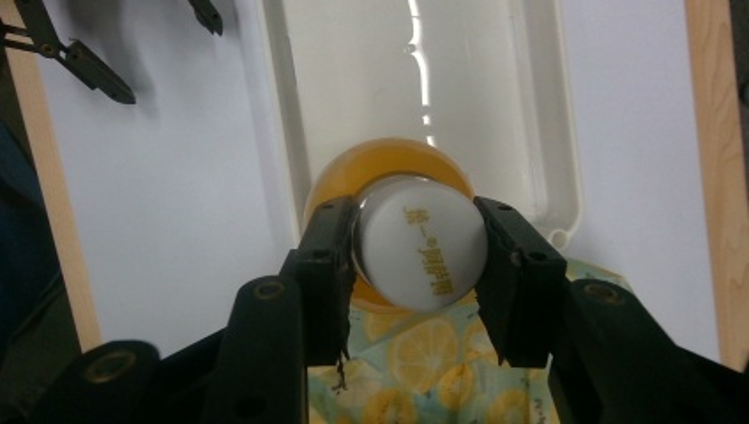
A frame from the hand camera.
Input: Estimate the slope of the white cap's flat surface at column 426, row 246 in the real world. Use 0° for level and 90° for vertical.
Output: 5 degrees
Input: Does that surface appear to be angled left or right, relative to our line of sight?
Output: right
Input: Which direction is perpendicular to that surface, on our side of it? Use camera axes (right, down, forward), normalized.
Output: [0.07, 0.03, -1.00]
